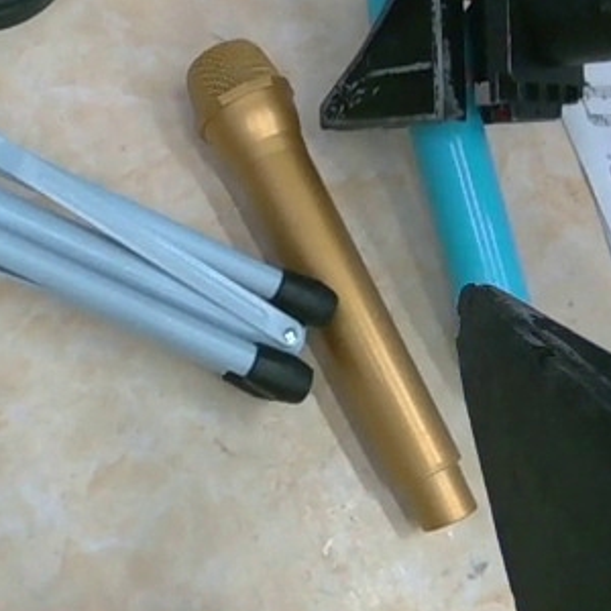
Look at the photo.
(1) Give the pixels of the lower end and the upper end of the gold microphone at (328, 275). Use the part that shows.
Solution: (450, 523) and (215, 45)
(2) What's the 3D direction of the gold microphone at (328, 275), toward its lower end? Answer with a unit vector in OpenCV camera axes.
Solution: [0.43, 0.90, -0.11]
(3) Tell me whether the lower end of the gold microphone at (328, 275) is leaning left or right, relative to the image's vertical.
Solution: Right
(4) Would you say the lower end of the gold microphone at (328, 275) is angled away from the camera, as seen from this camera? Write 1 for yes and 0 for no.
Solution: 0
